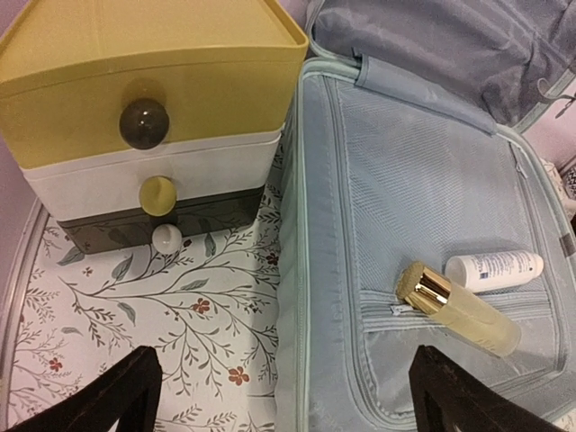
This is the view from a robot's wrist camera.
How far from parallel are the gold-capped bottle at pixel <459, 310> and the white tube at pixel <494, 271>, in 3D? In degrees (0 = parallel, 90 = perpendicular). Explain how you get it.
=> Ends: right <516, 347>; left <401, 273>
Axis, left to right (right, down, forward): x=0.85, y=0.53, z=0.02
Other ends: right <544, 266>; left <445, 274>
Other axis, left to right: x=1.00, y=0.04, z=0.07
Result: 30°
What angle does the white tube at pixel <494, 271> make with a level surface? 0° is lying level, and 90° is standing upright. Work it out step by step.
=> Ends: right <544, 266>; left <445, 274>
Axis, left to right (right, down, forward): x=1.00, y=0.04, z=0.07
Up: x=0.23, y=-0.49, z=-0.84
Result: 9°
